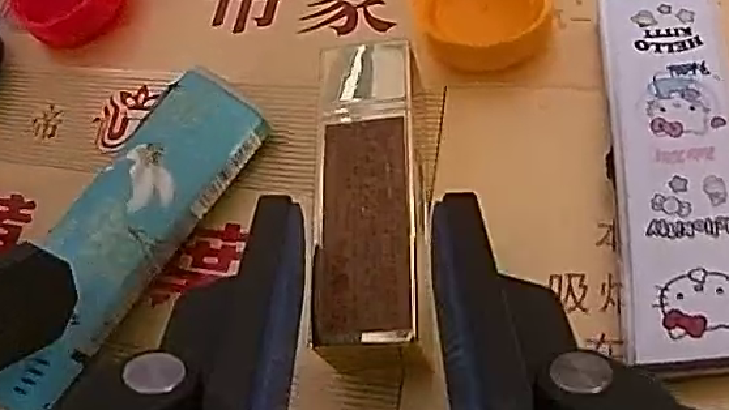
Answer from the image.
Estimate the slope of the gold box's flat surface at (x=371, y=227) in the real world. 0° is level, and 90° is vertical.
3 degrees
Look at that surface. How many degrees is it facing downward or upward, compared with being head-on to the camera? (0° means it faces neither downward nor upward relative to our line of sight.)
upward by 23 degrees
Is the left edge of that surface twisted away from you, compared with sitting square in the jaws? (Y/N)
Y
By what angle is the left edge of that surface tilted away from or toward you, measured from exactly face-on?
away from me by 14 degrees
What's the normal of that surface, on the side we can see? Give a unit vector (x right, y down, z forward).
(-0.23, -0.41, -0.88)
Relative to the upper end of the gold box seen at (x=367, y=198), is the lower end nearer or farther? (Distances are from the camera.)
nearer
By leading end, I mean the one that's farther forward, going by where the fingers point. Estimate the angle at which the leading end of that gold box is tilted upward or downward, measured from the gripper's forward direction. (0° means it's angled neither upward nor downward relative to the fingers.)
upward by 36 degrees
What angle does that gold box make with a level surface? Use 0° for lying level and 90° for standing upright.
2 degrees
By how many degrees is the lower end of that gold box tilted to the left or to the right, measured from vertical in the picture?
to the right by 1 degree
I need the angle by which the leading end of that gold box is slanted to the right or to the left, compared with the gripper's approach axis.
to the left by 2 degrees
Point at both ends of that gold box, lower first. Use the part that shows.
(x=371, y=357) and (x=364, y=39)
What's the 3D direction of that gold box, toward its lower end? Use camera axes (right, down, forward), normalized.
(0.02, 0.90, -0.43)
